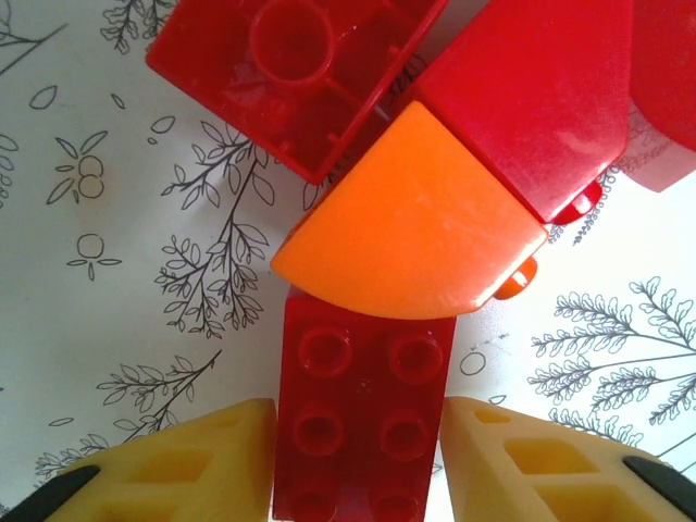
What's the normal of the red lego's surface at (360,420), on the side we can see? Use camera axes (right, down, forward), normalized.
[0.01, 0.26, -0.97]

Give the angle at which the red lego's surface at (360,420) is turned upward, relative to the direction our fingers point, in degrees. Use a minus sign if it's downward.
11

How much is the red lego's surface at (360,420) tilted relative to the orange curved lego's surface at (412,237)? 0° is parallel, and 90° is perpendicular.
2 degrees

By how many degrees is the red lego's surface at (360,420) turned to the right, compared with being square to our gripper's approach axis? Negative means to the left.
1

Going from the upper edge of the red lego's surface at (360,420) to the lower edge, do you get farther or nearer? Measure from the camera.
farther

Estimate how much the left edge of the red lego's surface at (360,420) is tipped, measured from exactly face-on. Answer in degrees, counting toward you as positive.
2

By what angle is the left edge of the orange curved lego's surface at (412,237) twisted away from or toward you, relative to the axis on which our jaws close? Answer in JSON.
{"direction": "toward", "degrees": 2}

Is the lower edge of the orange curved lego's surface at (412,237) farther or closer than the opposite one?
farther

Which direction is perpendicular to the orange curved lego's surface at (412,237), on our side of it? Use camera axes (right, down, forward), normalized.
[0.03, 0.22, -0.97]

